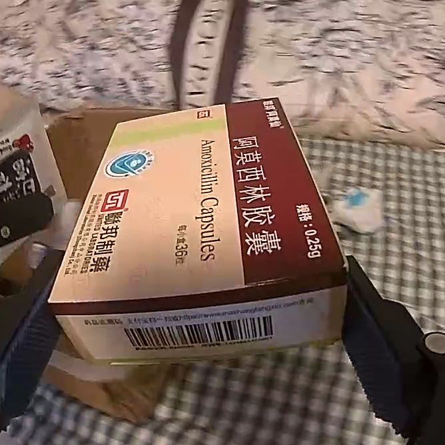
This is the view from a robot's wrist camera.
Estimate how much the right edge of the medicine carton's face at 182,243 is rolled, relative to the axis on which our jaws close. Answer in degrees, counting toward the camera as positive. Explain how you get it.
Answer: Normal (right, down, forward): (-0.14, -0.72, -0.68)
Line between the fingertips: (1.00, 0.00, 0.05)
Result: 10
